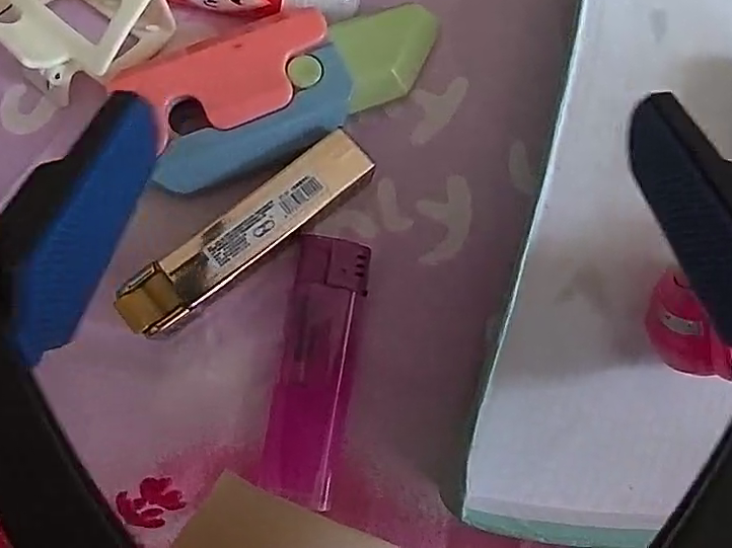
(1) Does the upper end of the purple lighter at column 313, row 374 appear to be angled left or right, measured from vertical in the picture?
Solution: Right.
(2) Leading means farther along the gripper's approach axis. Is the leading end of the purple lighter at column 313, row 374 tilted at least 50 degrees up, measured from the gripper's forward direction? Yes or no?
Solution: No.
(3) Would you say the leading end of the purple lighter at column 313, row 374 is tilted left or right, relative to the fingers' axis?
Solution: Right.
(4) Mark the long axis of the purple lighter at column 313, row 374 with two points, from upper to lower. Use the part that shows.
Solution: column 339, row 238 and column 287, row 506
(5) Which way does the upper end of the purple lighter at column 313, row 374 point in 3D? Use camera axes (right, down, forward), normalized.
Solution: [0.17, -0.98, 0.09]
